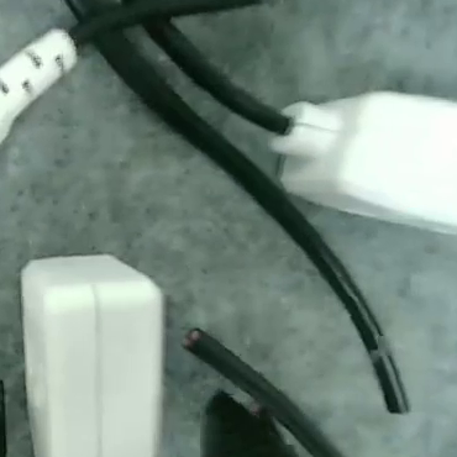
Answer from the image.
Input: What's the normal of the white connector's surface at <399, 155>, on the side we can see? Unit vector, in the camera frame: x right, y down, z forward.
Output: x=0.27, y=0.14, z=-0.95
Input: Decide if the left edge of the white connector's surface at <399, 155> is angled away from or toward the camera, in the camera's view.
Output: toward
